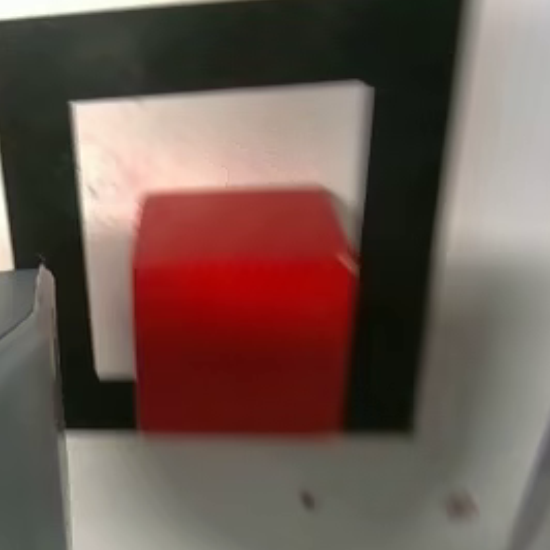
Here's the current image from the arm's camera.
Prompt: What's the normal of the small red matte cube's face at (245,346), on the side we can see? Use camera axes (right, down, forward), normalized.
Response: x=0.07, y=0.41, z=-0.91

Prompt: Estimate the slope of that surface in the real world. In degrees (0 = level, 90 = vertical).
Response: 0°

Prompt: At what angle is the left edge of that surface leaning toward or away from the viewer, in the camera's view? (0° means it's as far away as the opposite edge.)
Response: 3° toward

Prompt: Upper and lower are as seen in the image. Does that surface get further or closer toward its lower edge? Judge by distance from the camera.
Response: further

